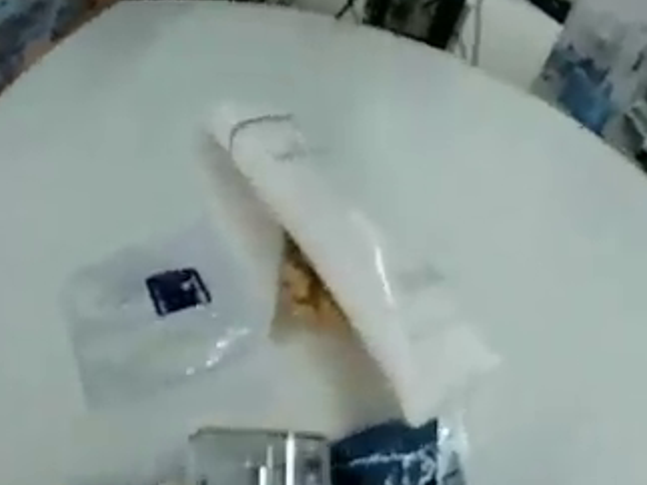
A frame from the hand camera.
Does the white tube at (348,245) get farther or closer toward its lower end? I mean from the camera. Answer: closer
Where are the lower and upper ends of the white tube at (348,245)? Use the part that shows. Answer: (461,397) and (218,110)
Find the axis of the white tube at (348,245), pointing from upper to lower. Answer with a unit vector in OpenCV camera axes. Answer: (0.57, 0.70, -0.44)
